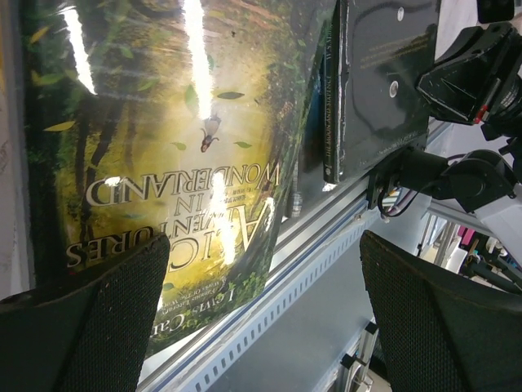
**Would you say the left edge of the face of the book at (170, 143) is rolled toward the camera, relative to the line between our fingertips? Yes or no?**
yes

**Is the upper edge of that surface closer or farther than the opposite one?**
closer

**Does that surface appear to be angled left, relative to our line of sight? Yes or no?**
no

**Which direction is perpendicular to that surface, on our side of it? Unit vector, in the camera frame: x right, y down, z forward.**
[0.73, 0.36, -0.58]

